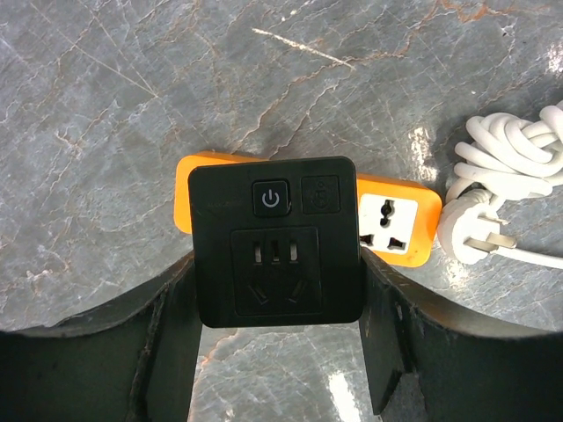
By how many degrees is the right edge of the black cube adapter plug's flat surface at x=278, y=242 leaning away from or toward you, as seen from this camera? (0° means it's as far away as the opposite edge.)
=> toward by 3 deg
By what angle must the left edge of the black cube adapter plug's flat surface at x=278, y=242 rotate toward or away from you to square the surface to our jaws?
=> turn it toward me by 2 deg
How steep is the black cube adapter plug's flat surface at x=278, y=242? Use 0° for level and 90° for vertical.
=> 11 deg
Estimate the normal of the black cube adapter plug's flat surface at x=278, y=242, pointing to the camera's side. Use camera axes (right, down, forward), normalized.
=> [-0.05, 0.05, -1.00]
